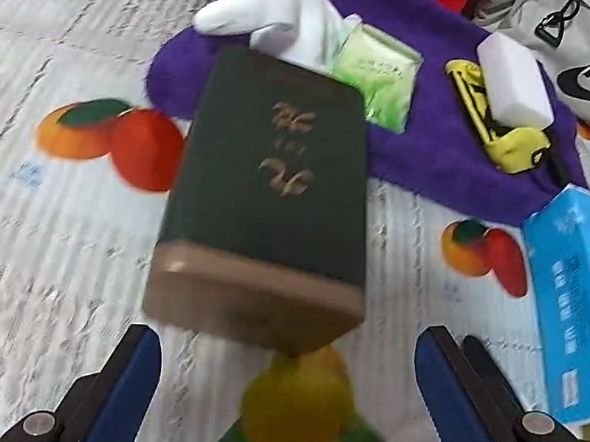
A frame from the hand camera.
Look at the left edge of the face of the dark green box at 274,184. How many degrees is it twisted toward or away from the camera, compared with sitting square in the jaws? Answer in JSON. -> {"direction": "toward", "degrees": 19}
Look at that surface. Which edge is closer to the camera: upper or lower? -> Lower
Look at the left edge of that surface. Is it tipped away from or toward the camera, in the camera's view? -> Toward
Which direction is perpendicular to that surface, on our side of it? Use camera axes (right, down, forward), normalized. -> (0.36, -0.47, -0.81)
